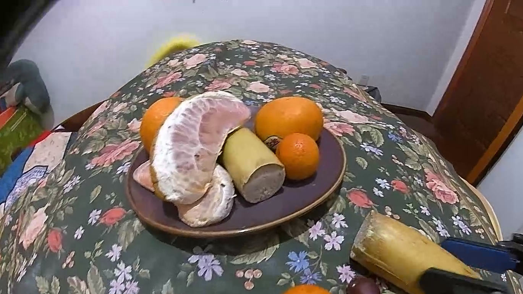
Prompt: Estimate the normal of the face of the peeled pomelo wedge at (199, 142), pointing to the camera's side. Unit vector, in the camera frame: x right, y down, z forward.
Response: [0.59, -0.46, -0.66]

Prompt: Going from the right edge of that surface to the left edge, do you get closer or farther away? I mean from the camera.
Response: closer

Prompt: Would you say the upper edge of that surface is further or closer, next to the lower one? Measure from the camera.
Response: further

